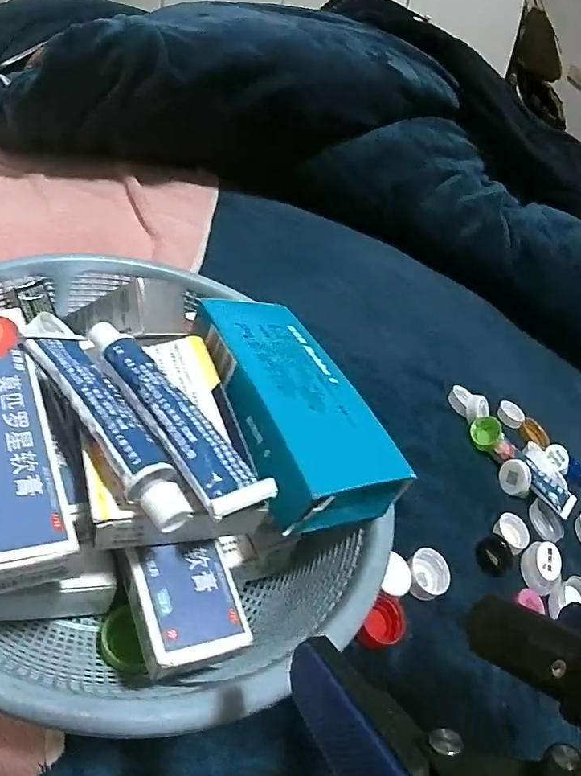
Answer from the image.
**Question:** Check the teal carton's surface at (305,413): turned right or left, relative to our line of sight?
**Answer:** right

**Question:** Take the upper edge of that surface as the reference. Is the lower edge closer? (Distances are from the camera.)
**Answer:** yes

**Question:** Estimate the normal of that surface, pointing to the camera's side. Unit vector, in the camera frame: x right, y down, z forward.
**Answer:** [0.32, -0.74, -0.59]

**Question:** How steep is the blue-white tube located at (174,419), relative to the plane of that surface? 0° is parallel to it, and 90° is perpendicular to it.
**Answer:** 5 degrees

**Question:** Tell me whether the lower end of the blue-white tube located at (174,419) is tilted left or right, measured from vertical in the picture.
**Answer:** right

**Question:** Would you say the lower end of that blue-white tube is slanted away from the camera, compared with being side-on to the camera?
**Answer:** no

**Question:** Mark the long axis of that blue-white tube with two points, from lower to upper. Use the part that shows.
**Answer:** (248,517) and (96,324)

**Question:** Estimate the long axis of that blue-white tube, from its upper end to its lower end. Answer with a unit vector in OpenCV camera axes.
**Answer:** [0.64, 0.68, -0.35]

